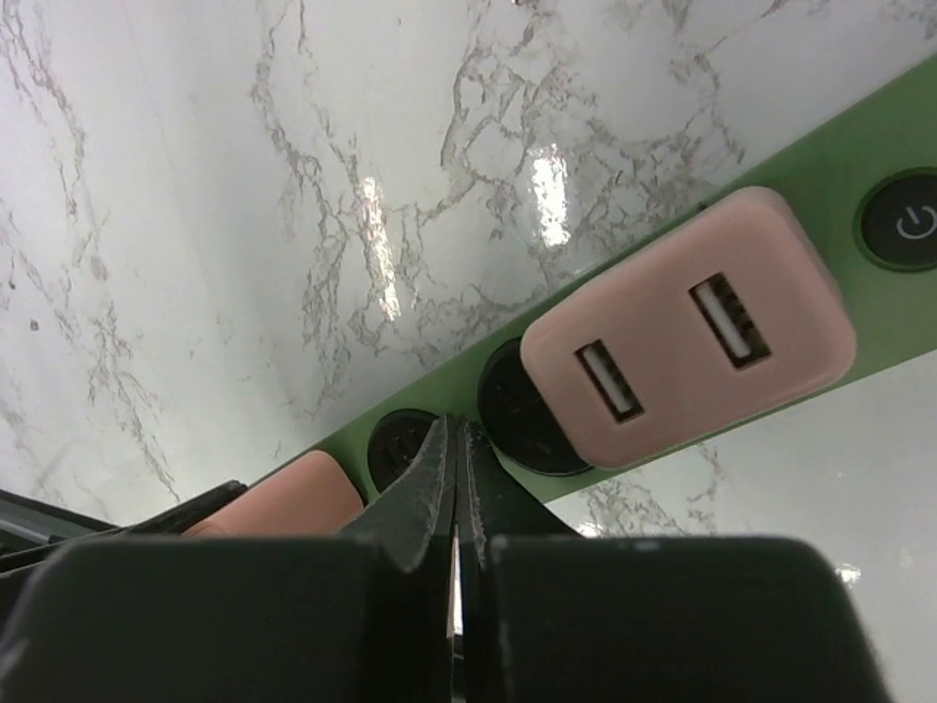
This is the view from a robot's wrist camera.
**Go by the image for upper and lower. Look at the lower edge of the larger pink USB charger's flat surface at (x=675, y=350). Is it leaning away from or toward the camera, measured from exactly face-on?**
Away

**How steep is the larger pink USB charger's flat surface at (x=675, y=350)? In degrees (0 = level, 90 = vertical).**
5°

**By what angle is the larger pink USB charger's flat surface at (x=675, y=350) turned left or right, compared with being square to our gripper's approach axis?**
Left by 28°

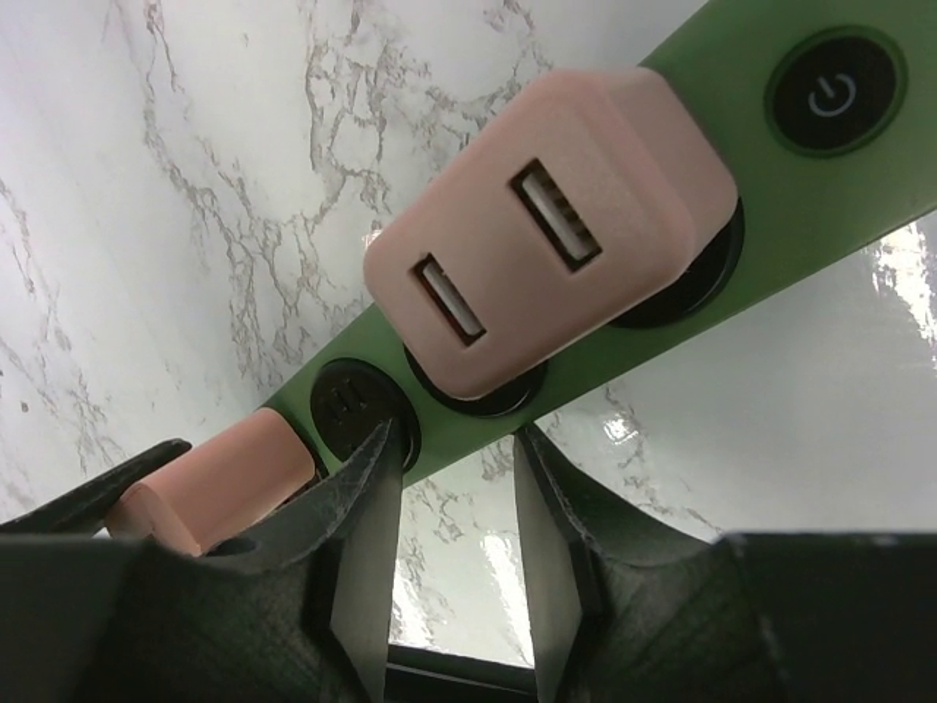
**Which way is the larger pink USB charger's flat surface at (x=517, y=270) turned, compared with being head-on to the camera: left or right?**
Left

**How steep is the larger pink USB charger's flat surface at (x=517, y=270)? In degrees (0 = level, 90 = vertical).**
1°

